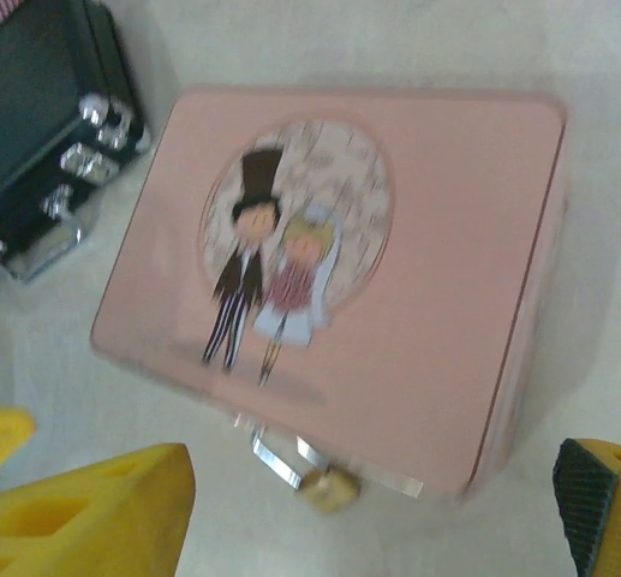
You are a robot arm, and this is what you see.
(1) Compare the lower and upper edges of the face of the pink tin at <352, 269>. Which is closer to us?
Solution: The lower edge.
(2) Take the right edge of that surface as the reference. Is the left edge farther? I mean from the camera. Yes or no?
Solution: Yes.
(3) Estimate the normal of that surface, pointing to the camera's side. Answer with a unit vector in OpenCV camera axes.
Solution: (-0.50, -0.21, -0.84)
